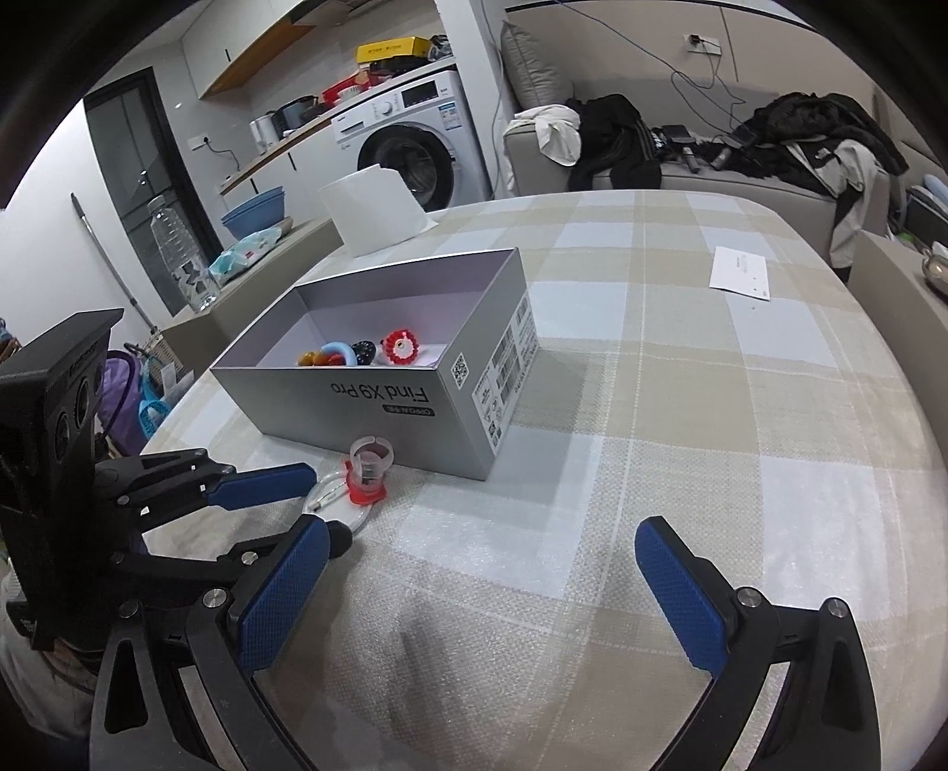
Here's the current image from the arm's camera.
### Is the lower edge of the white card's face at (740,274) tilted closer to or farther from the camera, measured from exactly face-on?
closer

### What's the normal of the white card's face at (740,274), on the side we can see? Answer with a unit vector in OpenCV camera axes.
[-0.27, -0.73, -0.63]

